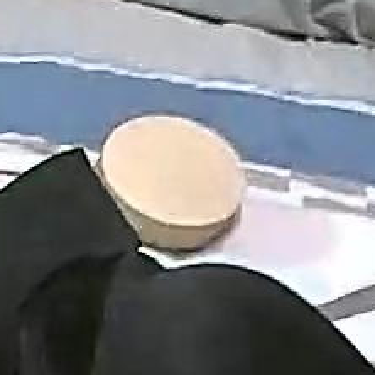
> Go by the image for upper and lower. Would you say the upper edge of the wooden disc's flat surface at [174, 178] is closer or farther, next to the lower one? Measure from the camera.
Farther.
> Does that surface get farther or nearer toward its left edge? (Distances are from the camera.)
Nearer.
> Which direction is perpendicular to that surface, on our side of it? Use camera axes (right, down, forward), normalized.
(0.36, -0.63, -0.69)
